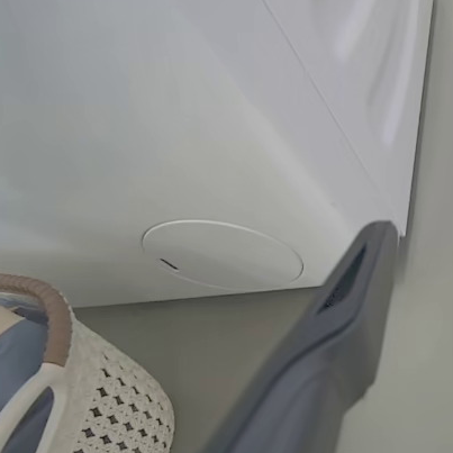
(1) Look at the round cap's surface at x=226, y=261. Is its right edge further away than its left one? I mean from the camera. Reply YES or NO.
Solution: NO
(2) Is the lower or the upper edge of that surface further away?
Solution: Lower.
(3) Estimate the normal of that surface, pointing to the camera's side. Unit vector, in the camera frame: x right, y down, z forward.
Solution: (-0.24, 0.86, -0.45)
